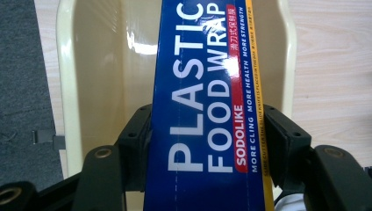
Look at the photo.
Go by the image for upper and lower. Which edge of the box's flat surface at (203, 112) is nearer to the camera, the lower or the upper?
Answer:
Lower.
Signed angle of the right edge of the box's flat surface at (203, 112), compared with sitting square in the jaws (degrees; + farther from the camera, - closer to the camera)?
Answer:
1
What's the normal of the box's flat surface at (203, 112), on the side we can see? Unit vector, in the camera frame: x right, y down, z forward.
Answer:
x=0.01, y=-0.33, z=-0.94
